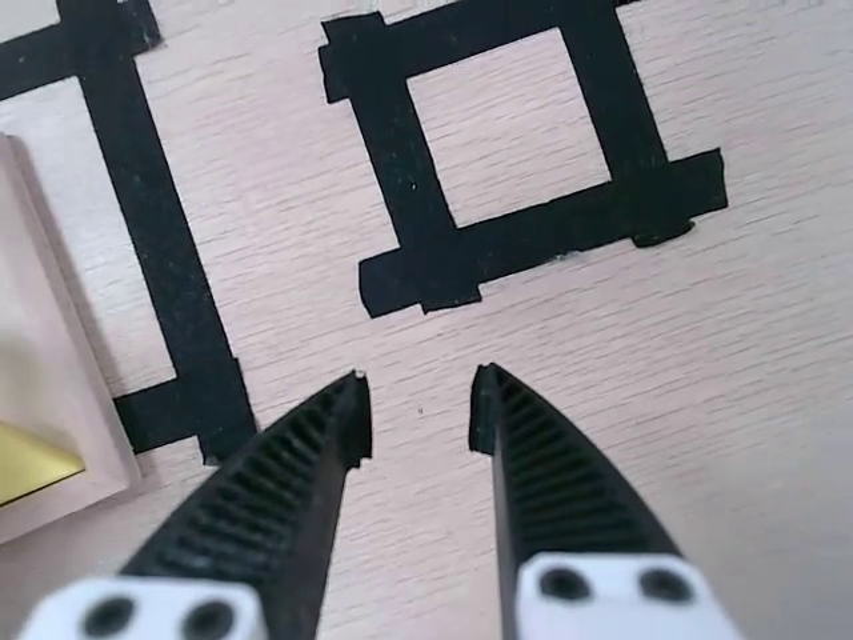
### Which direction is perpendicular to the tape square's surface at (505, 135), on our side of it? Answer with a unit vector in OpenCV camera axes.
x=-0.02, y=-0.03, z=-1.00

